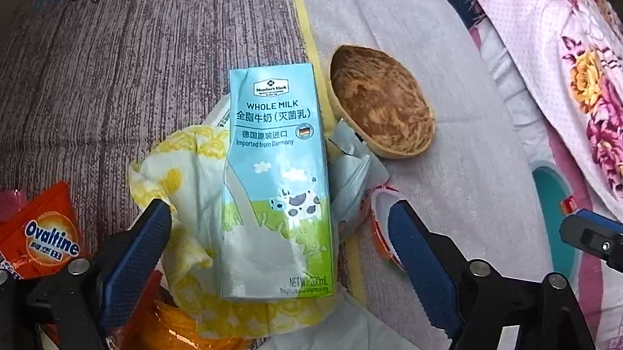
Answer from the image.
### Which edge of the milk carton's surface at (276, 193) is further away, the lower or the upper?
the upper edge

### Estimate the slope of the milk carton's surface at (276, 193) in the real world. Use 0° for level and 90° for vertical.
14°

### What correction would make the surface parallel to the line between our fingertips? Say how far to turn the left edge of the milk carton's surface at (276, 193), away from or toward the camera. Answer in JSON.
{"turn": "toward", "degrees": 4}

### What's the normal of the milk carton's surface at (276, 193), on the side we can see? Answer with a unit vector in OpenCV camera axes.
[0.05, -0.32, -0.95]

